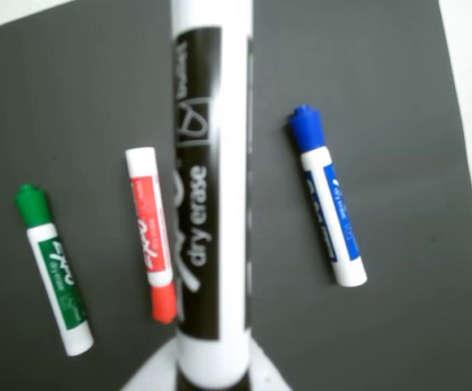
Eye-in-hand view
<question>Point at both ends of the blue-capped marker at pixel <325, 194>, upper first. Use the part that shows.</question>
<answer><300, 106> and <351, 287></answer>
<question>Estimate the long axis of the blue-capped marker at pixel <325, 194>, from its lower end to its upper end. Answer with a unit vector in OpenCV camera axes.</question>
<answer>x=-0.29, y=-0.95, z=-0.11</answer>
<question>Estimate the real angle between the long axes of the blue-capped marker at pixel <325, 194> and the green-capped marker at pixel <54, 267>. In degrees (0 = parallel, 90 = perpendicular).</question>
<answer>2 degrees</answer>
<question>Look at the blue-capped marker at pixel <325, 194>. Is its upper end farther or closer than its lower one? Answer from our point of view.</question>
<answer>closer</answer>
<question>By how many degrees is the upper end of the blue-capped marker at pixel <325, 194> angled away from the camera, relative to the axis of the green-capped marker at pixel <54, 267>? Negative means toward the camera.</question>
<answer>-1</answer>
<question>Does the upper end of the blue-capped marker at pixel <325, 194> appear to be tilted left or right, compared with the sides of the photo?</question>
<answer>left</answer>
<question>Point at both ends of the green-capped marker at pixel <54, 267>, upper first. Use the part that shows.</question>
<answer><25, 184> and <84, 352></answer>
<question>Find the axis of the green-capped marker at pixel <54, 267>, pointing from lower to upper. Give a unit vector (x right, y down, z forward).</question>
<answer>x=-0.27, y=-0.96, z=-0.11</answer>
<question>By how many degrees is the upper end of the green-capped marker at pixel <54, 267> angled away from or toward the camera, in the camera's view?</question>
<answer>toward the camera by 9 degrees</answer>
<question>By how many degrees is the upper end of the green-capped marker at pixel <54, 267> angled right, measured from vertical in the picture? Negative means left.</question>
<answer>-19</answer>
